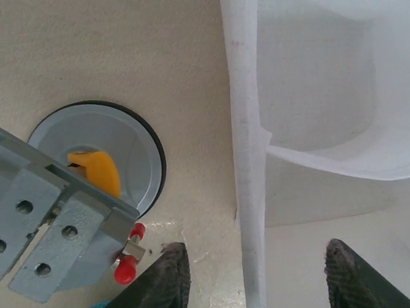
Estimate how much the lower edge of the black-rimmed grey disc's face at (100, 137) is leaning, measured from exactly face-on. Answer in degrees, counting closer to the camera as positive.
-2

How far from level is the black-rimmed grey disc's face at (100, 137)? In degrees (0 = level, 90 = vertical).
7°

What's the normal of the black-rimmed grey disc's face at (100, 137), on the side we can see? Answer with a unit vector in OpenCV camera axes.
[-0.03, 0.09, -1.00]

